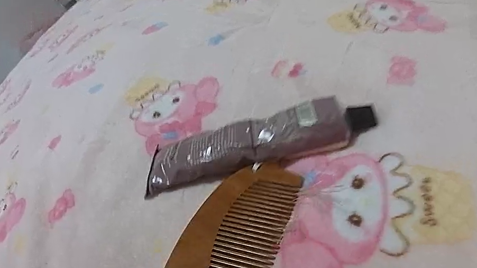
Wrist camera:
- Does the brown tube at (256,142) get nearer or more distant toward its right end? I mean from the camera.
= Nearer
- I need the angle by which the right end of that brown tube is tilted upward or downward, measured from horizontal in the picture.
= Up by 15°
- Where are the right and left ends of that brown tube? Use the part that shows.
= (376,115) and (138,178)
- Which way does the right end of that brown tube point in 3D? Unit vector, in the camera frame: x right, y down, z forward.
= (0.92, -0.28, -0.28)
